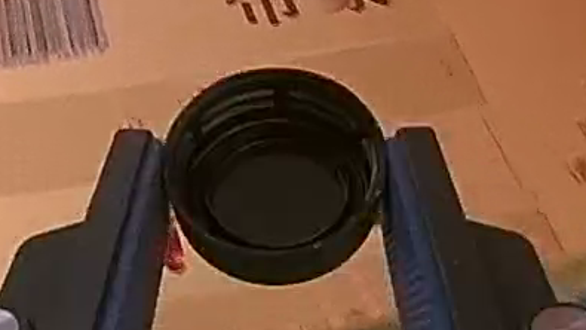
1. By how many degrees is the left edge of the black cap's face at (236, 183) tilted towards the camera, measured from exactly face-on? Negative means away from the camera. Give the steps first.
Normal (right, down, forward): x=0.08, y=-0.28, z=-0.96
Result: 1
